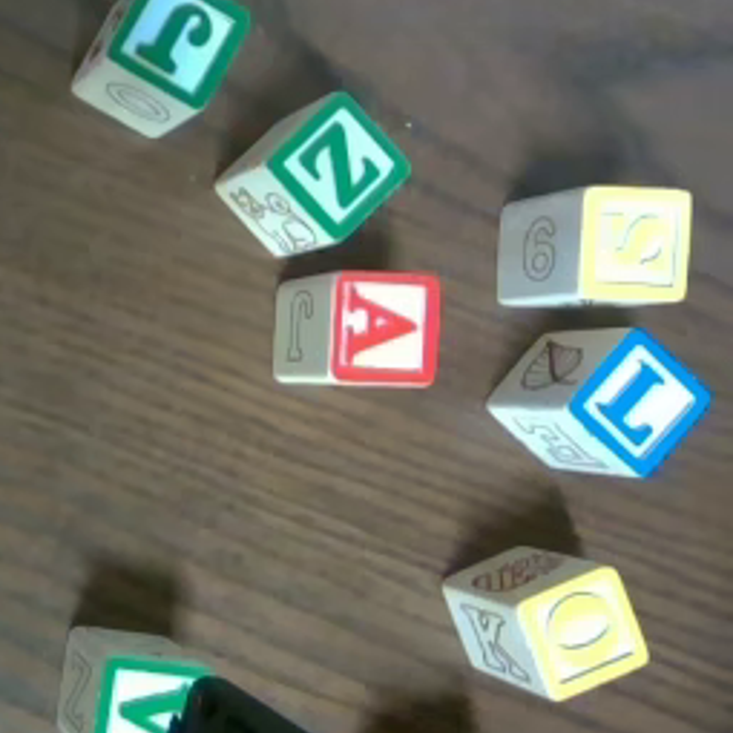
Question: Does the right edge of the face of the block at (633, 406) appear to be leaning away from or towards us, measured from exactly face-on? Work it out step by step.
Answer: Normal (right, down, forward): x=0.53, y=-0.01, z=-0.85
Result: away

